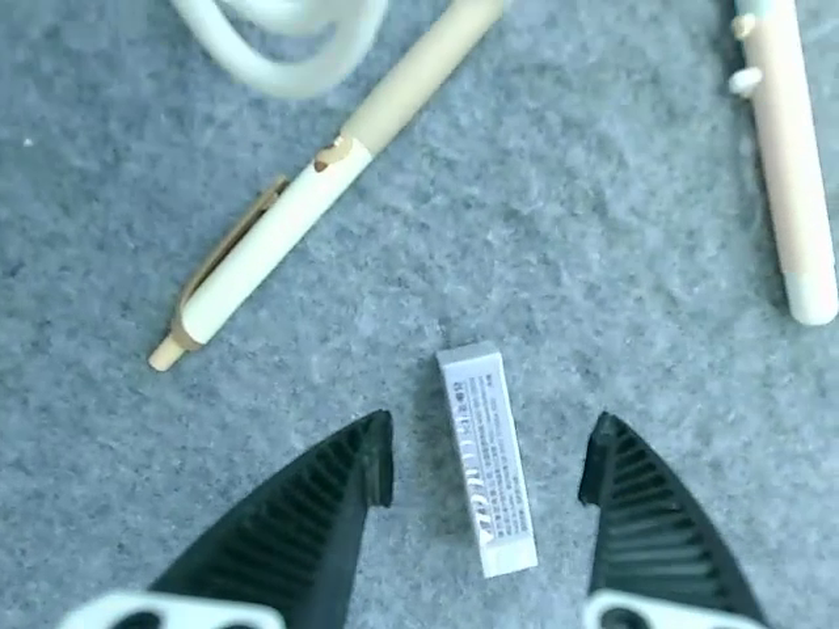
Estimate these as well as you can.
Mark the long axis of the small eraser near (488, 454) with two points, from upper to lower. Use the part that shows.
(467, 345) and (511, 573)
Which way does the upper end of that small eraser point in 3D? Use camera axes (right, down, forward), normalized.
[-0.20, -0.97, -0.16]
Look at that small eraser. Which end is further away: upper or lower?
Lower
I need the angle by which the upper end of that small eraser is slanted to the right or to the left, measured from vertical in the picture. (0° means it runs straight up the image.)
Left by 11 degrees
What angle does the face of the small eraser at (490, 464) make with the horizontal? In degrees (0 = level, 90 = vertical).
2 degrees
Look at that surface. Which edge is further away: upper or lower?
Lower
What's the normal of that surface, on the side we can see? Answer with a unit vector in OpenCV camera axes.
[0.06, 0.15, -0.99]
